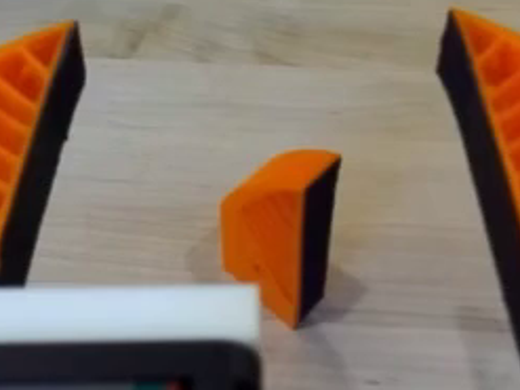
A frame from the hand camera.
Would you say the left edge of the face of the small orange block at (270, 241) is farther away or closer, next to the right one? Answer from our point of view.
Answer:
farther away
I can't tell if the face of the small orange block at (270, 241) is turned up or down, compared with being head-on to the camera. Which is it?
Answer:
down
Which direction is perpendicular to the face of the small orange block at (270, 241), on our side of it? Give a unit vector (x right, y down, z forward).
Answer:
(-0.66, 0.61, -0.43)
